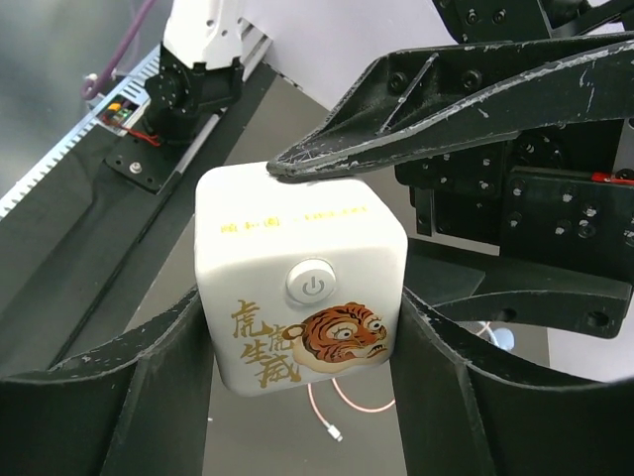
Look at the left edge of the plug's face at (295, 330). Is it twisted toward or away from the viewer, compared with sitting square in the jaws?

toward the viewer

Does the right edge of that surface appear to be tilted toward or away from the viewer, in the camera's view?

away from the viewer

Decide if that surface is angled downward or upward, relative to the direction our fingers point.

upward

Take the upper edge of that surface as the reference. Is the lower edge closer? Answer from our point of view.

no

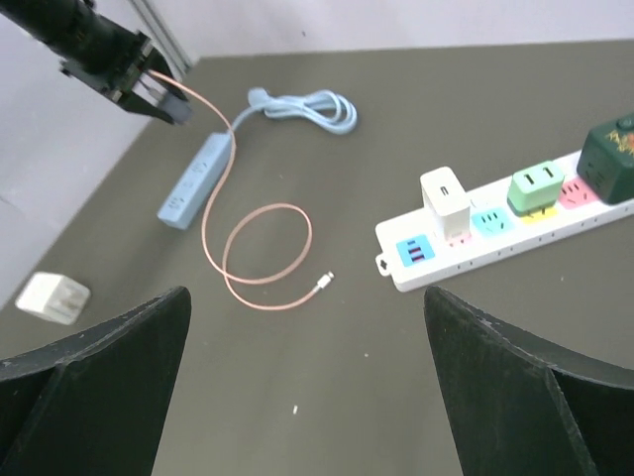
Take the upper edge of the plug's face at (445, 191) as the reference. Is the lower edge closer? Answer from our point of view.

yes

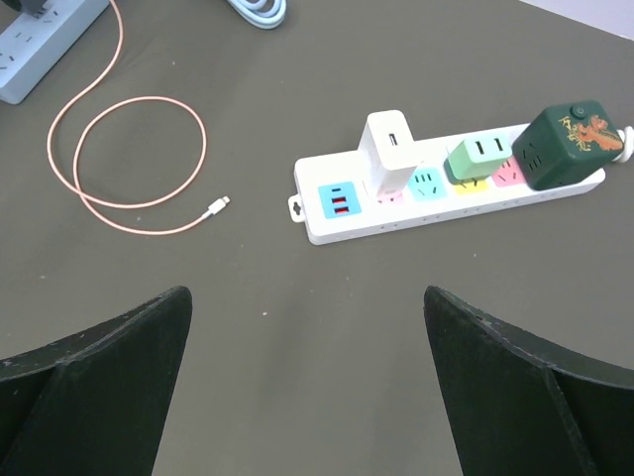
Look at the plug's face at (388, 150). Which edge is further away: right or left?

the right edge

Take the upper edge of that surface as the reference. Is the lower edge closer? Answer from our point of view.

yes

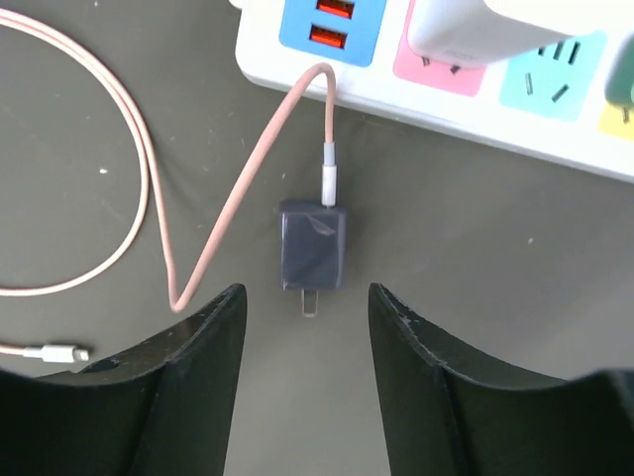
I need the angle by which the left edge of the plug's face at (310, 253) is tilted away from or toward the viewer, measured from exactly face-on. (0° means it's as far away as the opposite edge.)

toward the viewer by 2 deg

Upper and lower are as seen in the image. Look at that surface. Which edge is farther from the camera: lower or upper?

the lower edge

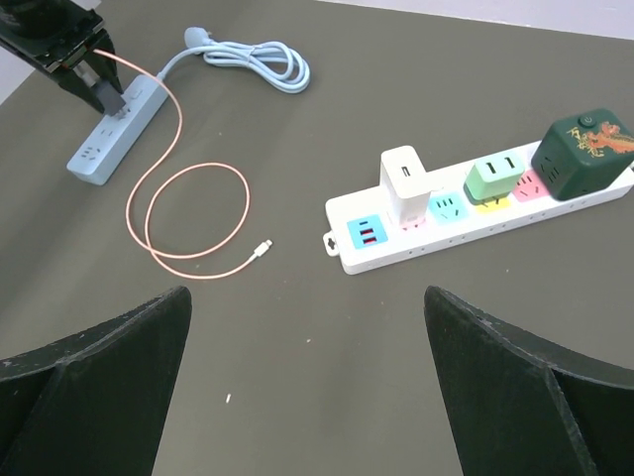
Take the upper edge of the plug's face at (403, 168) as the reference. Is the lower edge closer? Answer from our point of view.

yes

